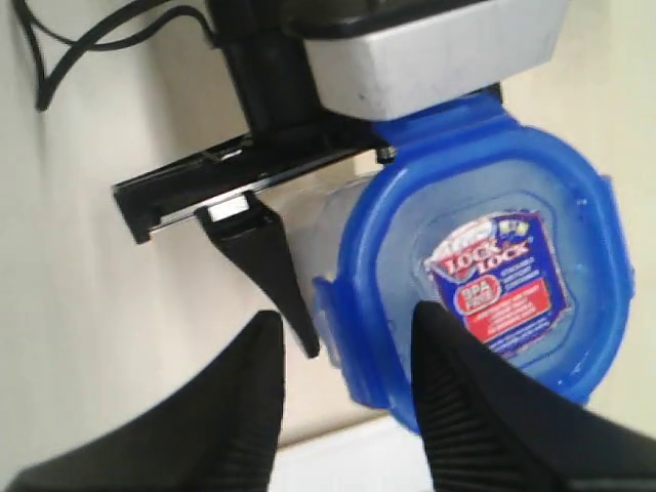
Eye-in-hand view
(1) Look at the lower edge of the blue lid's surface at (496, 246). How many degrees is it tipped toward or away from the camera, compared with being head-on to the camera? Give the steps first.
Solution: Normal (right, down, forward): (0.36, 0.07, -0.93)
Result: 5° away.
